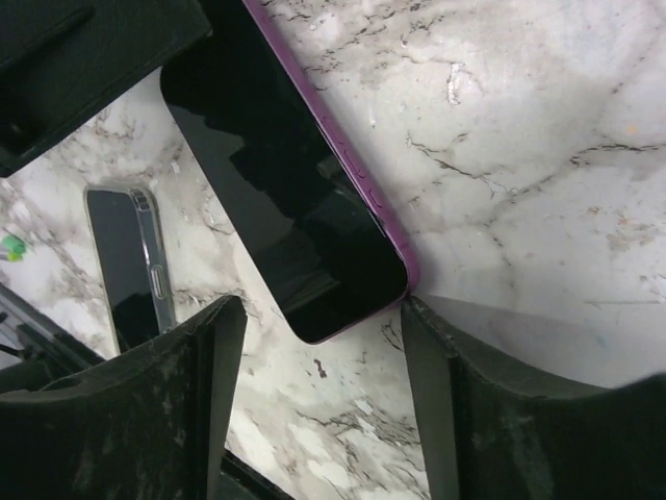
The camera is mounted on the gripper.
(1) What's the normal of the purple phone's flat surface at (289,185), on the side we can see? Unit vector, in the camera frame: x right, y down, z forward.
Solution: [-0.58, 0.22, -0.79]
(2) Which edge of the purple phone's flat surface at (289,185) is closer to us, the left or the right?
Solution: right
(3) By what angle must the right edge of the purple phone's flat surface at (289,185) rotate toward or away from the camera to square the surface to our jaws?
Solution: turn it away from the camera by 35 degrees
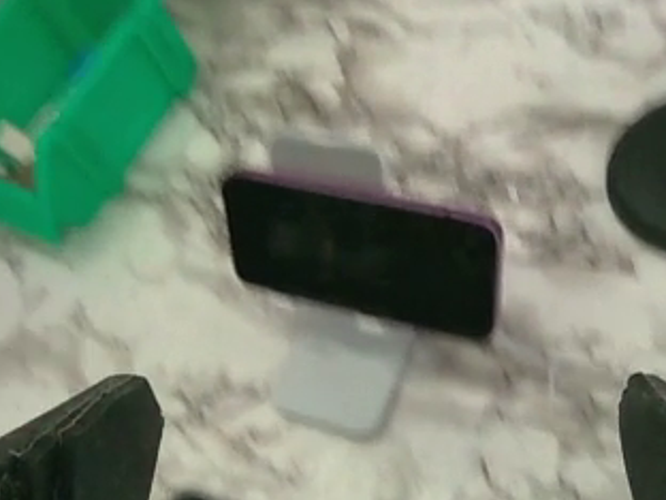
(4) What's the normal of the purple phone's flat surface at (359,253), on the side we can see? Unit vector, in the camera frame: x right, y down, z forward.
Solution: [-0.47, 0.52, -0.72]
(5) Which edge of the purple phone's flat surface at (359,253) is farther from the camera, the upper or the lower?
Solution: lower
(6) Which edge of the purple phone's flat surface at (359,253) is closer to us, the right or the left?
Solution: right
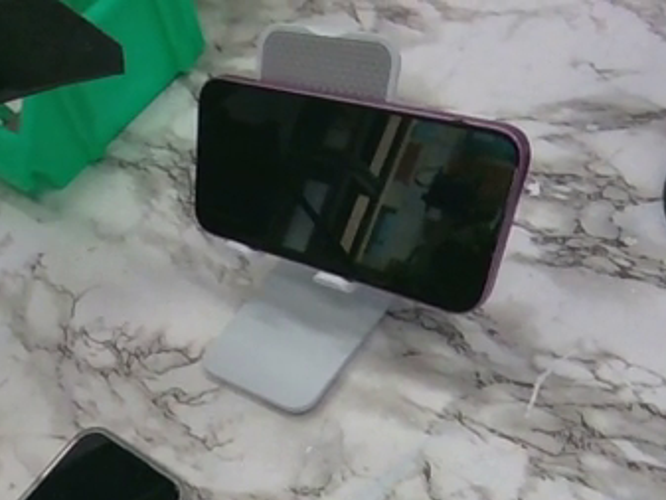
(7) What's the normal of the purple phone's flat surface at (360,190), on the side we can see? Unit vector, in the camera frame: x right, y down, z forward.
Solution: [-0.53, 0.28, -0.80]
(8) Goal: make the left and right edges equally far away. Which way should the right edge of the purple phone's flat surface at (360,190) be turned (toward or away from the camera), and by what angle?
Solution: turn it away from the camera by 31 degrees
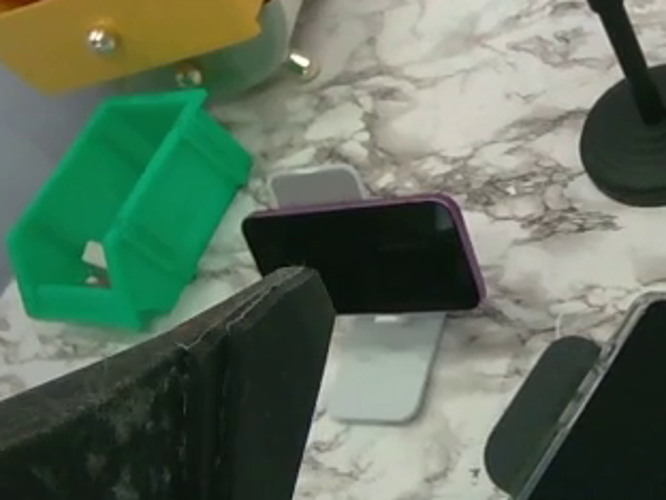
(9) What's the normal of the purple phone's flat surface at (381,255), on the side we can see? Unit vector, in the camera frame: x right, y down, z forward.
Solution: [-0.51, 0.52, -0.69]
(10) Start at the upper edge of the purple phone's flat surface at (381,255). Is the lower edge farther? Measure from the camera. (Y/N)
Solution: Y
